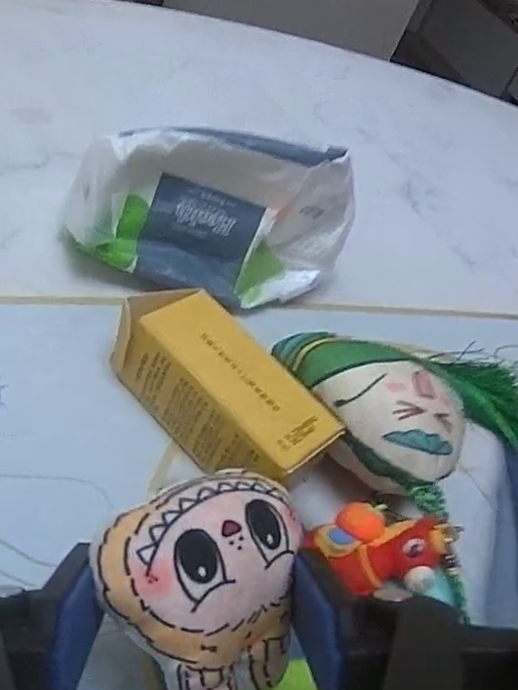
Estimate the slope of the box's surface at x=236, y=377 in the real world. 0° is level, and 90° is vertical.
2°
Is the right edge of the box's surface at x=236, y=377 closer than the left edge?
no
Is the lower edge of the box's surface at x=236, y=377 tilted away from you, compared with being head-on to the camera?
no
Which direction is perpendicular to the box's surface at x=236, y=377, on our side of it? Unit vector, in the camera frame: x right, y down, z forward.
[0.33, -0.64, -0.69]
